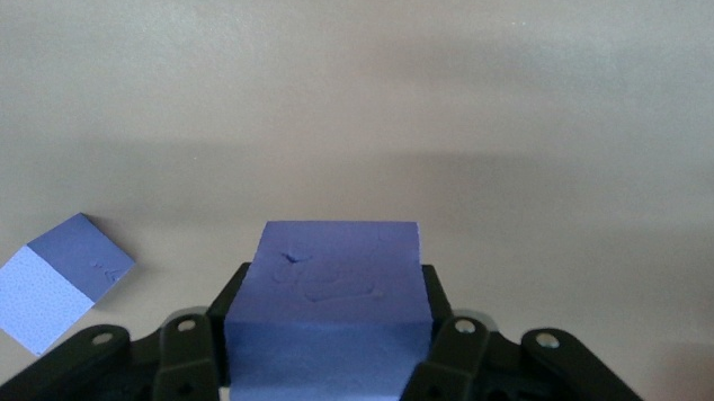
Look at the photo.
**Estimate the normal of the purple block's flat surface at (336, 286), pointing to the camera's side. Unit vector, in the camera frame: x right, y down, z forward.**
x=0.02, y=-0.90, z=-0.45

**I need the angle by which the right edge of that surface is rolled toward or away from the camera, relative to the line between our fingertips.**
away from the camera by 3°

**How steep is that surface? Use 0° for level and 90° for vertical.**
84°

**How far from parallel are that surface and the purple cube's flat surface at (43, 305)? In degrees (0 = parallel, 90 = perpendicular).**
83°

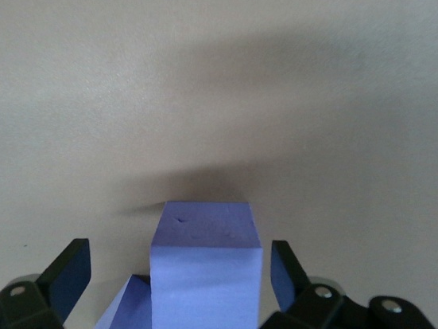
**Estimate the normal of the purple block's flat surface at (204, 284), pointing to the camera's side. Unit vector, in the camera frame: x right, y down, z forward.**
x=0.04, y=0.27, z=-0.96

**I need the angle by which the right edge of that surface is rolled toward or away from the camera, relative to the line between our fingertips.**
toward the camera by 1°

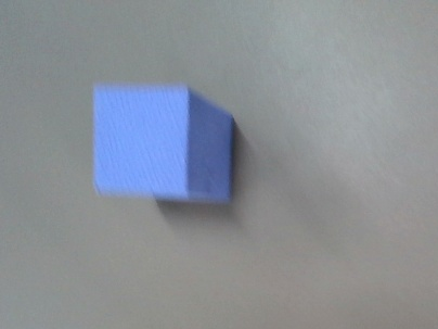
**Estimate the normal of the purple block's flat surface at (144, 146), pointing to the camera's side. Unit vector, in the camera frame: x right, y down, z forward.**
x=-0.43, y=-0.13, z=-0.89

